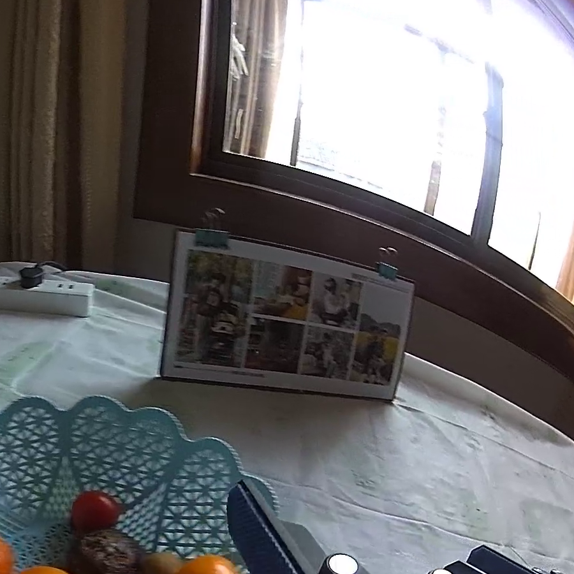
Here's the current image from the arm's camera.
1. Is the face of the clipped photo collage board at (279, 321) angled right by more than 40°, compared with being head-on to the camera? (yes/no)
no
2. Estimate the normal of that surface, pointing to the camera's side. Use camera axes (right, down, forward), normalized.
x=0.41, y=0.05, z=-0.91
